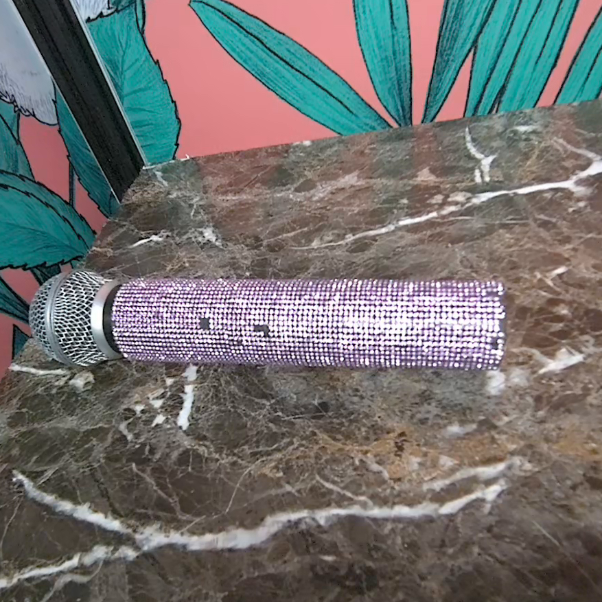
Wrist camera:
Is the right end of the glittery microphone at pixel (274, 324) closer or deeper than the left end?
Closer
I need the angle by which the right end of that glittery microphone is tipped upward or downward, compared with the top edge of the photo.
0 deg
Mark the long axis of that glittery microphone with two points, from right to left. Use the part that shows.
(504, 326) and (29, 322)
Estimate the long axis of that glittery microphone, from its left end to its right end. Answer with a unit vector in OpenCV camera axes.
x=0.96, y=-0.01, z=-0.27
